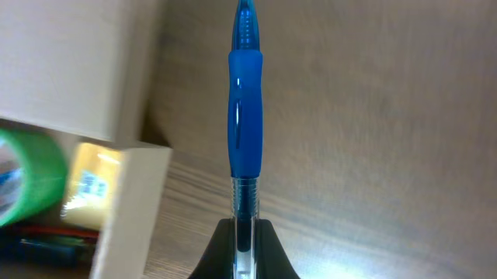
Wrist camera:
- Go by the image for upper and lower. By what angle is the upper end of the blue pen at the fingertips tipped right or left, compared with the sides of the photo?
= 0 degrees.
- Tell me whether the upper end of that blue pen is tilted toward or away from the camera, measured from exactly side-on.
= Toward.
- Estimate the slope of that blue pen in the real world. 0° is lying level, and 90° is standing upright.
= 12 degrees.
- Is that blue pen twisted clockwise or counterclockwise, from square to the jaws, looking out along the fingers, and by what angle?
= 0 degrees.
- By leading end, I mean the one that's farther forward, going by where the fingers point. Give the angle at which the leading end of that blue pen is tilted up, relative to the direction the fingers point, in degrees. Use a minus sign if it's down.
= 75
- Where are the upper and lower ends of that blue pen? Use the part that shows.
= column 245, row 0 and column 246, row 278
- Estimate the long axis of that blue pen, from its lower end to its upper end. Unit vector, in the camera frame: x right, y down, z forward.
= (0.00, -0.99, -0.17)
